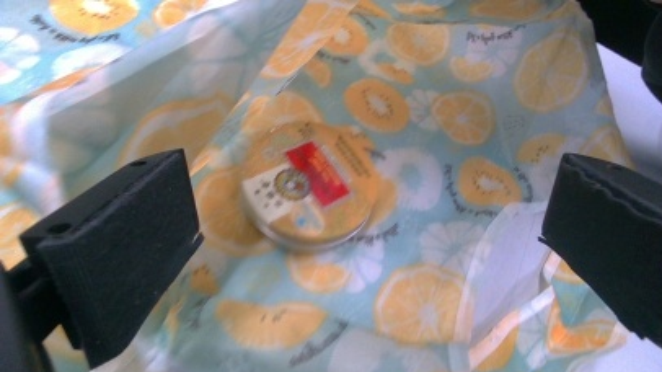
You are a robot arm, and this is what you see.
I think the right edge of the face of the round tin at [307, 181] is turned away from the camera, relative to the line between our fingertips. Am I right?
yes
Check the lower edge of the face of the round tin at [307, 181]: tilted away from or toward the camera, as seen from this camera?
toward
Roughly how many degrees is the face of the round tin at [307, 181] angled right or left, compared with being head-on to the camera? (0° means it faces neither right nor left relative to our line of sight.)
right by 13 degrees
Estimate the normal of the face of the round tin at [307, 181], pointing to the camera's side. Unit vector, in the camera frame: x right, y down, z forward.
x=0.25, y=-0.49, z=-0.84
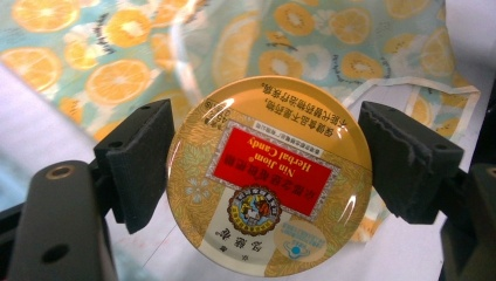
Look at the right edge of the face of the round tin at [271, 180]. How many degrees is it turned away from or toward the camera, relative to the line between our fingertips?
away by 1 degree
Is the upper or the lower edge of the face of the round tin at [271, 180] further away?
lower
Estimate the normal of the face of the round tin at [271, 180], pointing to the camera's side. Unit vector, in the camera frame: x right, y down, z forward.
x=0.02, y=0.08, z=-1.00
